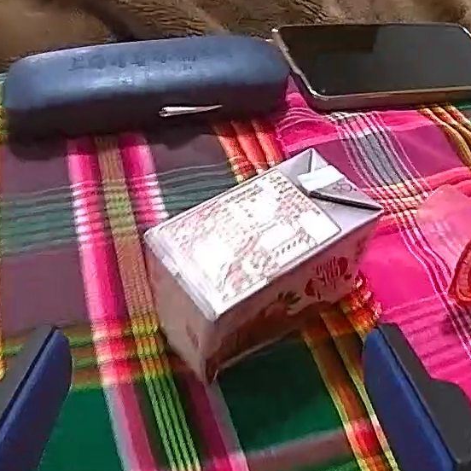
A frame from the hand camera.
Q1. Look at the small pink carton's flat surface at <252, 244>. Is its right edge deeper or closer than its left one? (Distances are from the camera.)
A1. deeper

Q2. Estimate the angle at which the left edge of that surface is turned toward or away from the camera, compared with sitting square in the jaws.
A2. 3 degrees toward

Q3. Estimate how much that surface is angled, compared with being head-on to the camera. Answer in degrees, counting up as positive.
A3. 35

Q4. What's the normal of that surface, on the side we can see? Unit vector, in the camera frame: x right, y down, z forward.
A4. x=0.09, y=-0.59, z=-0.80

